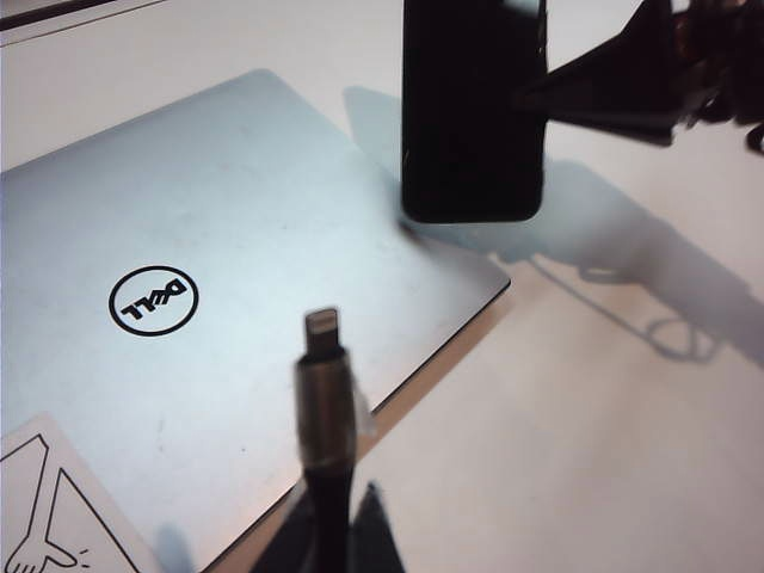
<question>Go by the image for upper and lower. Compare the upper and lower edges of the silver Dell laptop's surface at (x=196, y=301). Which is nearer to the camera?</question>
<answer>Lower</answer>
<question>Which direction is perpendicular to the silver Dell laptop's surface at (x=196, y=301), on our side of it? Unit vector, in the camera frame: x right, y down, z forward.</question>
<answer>x=0.20, y=-0.54, z=-0.82</answer>
